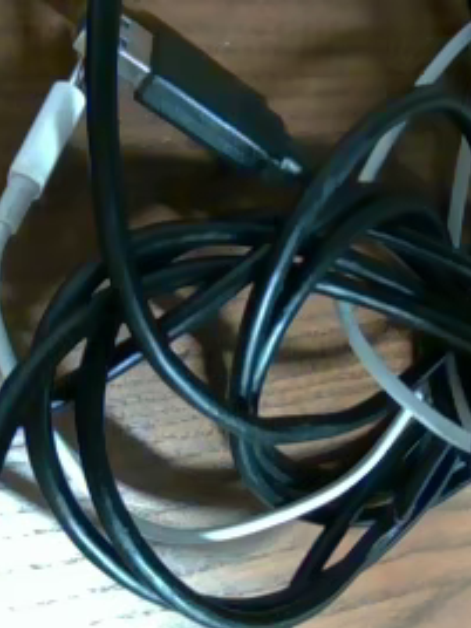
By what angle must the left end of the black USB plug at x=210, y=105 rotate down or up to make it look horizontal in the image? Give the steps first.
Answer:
Ends: left x=112, y=35; right x=302, y=172
Result: turn it down by 36°
